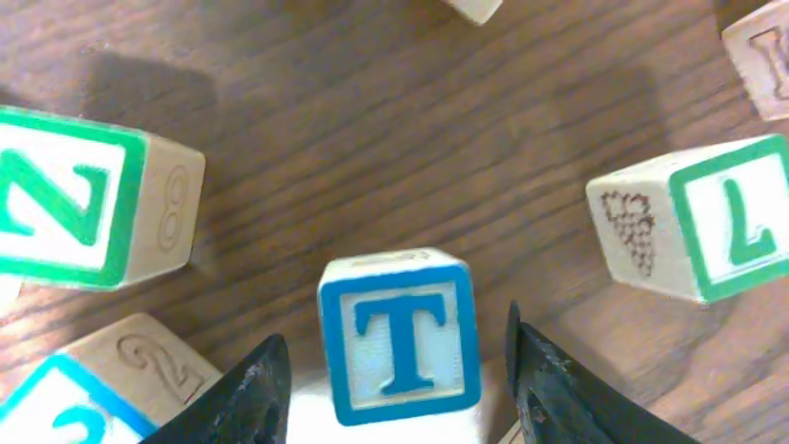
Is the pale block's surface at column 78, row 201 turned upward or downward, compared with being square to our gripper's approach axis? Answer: Upward
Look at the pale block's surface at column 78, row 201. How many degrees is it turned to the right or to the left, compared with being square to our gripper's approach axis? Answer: 8° to the right
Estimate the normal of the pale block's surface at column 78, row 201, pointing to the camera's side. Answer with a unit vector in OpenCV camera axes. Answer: (0.13, 0.03, -0.99)
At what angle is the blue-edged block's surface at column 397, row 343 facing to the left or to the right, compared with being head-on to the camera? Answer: 7° to the right
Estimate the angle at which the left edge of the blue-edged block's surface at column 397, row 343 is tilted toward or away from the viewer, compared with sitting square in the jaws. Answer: 6° toward the viewer
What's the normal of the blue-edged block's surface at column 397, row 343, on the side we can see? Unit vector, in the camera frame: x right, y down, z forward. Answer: (0.12, 0.01, -0.99)
